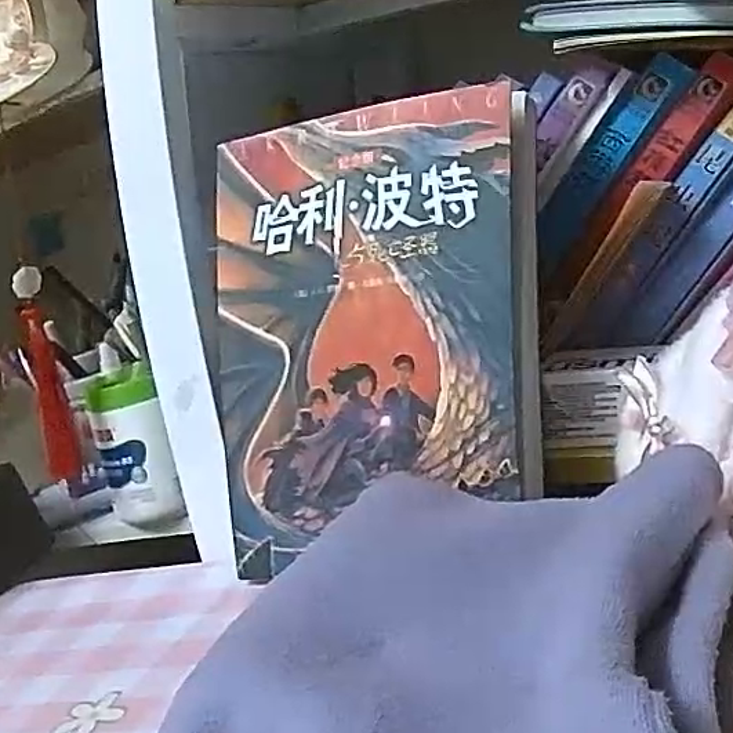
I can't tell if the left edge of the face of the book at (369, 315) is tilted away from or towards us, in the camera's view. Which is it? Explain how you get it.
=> Normal (right, down, forward): x=-0.57, y=0.05, z=-0.82
Result: away from us
